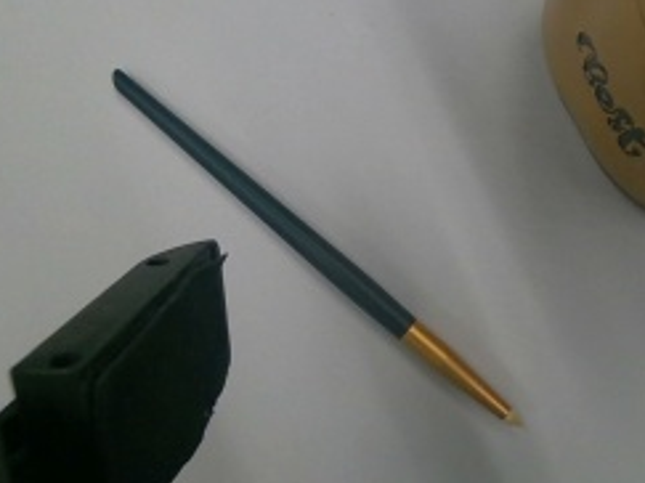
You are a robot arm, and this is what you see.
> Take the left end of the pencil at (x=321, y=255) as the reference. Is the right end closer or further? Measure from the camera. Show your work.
Ends: right (x=516, y=423); left (x=112, y=73)
Axis, left to right (right, down, forward): (0.74, 0.65, -0.17)
Result: Closer
